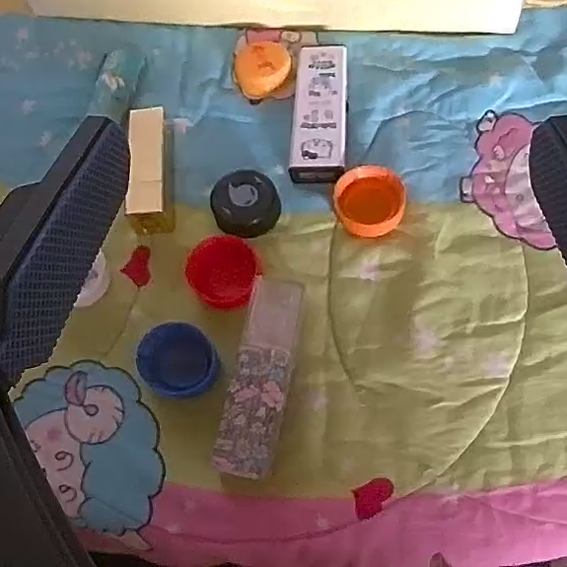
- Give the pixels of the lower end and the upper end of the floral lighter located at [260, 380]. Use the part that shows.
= [239, 479] and [281, 279]
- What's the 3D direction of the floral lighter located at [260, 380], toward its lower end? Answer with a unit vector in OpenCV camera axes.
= x=-0.18, y=0.91, z=-0.37
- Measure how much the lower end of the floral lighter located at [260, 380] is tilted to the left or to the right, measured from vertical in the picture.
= 12 degrees left.
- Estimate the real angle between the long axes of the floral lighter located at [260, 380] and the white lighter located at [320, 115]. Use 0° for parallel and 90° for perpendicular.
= 7 degrees.
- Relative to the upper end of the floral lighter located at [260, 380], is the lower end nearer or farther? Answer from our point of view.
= Nearer.
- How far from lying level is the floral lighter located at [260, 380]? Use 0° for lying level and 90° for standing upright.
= 1 degree.
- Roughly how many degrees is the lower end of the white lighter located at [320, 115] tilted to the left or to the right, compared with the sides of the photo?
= 2 degrees left.
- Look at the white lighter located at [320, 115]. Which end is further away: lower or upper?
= Upper.
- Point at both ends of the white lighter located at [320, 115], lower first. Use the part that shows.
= [317, 186] and [322, 44]
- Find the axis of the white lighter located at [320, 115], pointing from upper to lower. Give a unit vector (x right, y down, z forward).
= x=-0.06, y=0.92, z=-0.39
